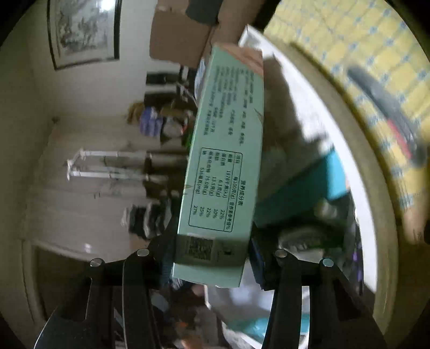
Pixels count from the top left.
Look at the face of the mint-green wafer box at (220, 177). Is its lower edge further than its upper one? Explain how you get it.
Normal (right, down, forward): x=-0.02, y=-0.21, z=-0.98
Result: No.
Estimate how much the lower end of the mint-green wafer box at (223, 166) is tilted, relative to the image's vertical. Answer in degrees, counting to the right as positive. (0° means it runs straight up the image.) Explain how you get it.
Ends: lower (206, 286); upper (235, 47)
Result: -7
